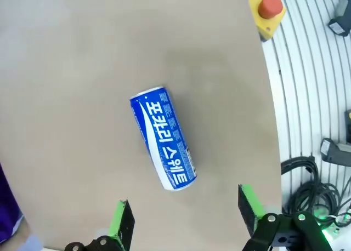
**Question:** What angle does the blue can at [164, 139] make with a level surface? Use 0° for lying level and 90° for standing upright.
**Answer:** 0 degrees

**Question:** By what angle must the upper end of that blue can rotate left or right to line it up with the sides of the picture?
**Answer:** Turn it right by 19 degrees

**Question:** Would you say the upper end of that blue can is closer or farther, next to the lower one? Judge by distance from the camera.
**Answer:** Closer

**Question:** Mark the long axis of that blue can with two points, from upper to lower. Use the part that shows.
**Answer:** [146, 90] and [181, 188]

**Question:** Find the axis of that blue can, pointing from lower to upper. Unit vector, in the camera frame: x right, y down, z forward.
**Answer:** x=-0.32, y=-0.94, z=-0.13

